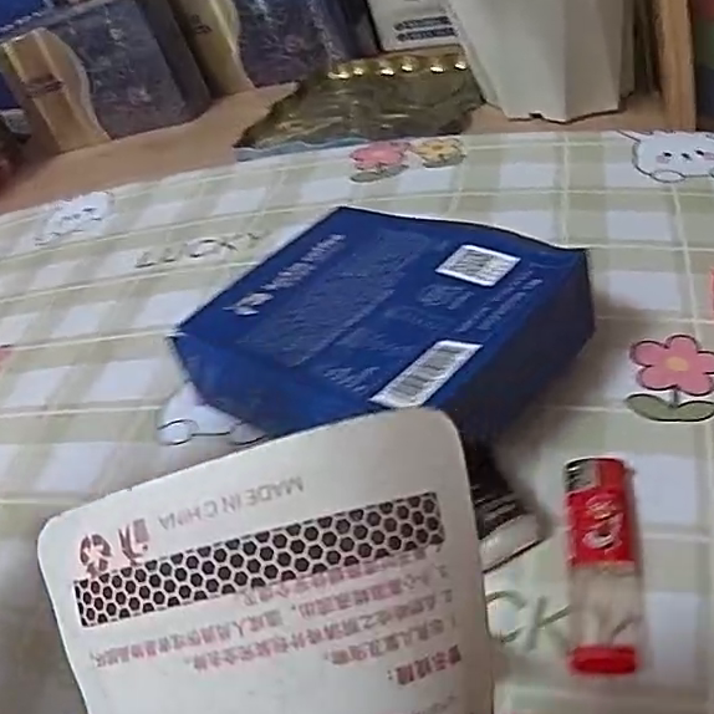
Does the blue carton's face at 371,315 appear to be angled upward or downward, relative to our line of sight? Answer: Upward
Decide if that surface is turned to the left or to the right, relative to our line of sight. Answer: To the left
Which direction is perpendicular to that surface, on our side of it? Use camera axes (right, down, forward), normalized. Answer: [-0.28, -0.77, -0.57]
